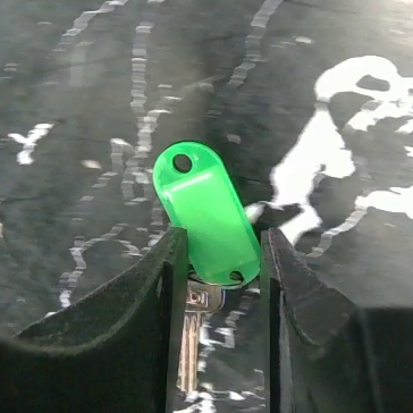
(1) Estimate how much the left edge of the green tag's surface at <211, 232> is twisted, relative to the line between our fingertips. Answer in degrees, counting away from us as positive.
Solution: 1
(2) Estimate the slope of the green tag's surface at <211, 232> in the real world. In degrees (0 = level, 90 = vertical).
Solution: 6°.
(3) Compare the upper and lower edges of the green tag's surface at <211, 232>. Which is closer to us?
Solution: Upper.
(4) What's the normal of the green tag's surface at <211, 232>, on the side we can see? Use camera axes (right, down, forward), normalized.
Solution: x=-0.07, y=0.41, z=-0.91
